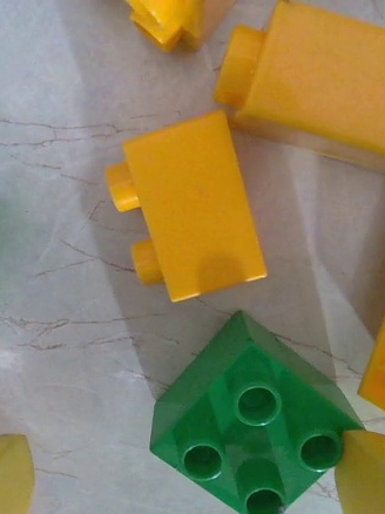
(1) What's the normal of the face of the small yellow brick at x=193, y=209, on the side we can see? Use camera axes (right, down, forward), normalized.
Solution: [0.00, 0.21, -0.98]
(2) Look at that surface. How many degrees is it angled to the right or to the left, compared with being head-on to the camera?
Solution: 0°
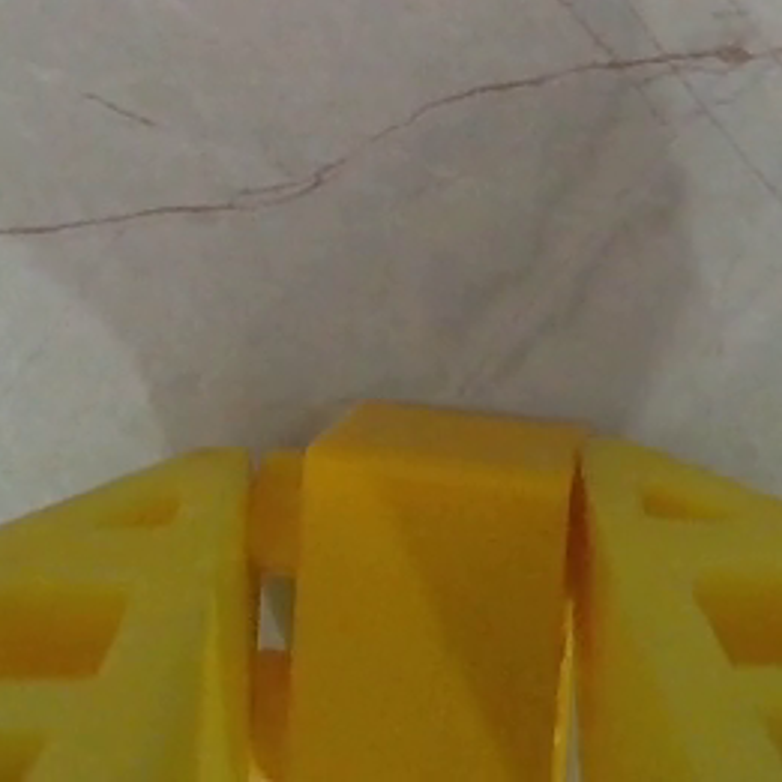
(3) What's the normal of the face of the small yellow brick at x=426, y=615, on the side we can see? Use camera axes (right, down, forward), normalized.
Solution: [-0.18, 0.29, -0.94]
